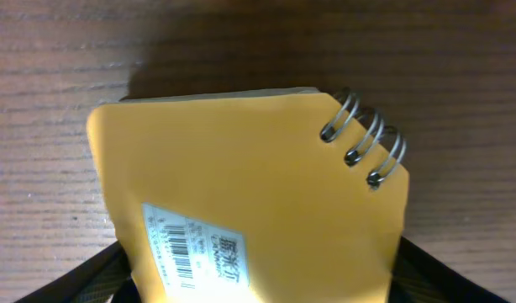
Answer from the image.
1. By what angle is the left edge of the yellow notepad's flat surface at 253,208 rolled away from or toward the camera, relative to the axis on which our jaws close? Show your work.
Normal (right, down, forward): x=-0.04, y=0.20, z=-0.98
Line between the fingertips: x=1.00, y=0.01, z=-0.04
Result: 0 degrees
